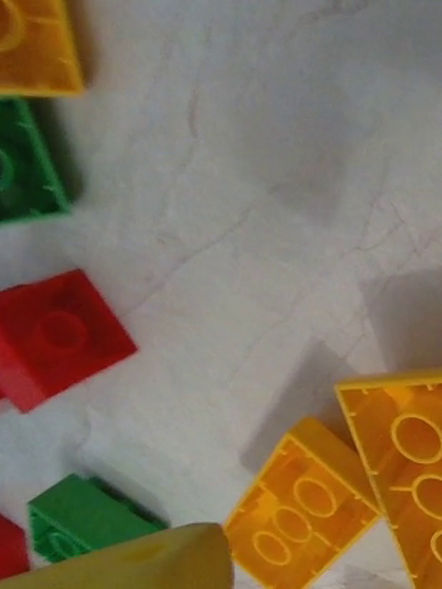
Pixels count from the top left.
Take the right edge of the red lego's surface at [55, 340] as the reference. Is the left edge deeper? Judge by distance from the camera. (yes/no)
no
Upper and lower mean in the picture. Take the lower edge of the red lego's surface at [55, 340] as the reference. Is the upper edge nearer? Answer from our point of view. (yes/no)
no
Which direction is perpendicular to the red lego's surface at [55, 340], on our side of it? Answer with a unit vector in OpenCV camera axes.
(0.54, -0.32, -0.78)
